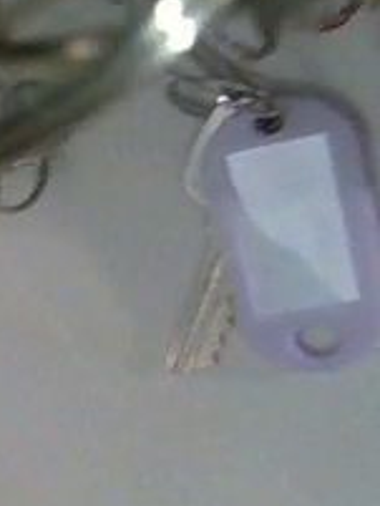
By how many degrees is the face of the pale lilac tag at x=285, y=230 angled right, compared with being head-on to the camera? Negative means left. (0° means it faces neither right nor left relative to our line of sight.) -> -15
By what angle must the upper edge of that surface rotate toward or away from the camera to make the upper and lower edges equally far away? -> Turn it away from the camera by 17°
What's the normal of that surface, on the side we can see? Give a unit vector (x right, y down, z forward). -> (-0.31, 0.29, -0.90)
